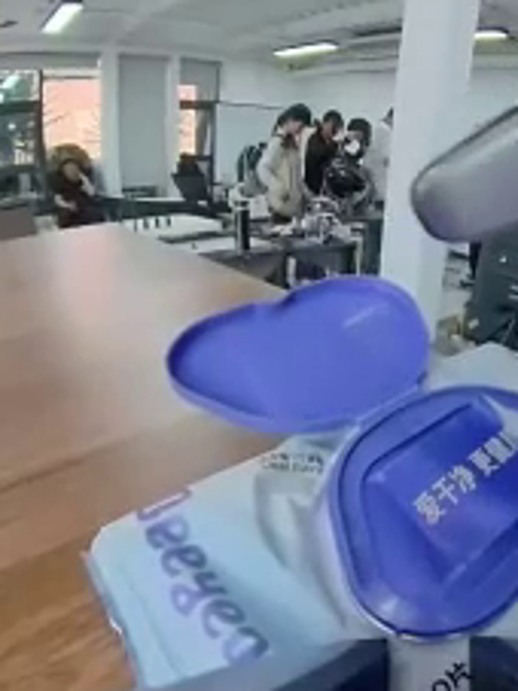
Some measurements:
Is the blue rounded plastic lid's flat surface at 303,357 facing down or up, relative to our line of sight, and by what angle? Up by 50°
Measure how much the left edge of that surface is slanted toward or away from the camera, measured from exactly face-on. Away by 3°
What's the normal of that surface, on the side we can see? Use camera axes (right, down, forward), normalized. x=-0.09, y=-0.79, z=-0.61
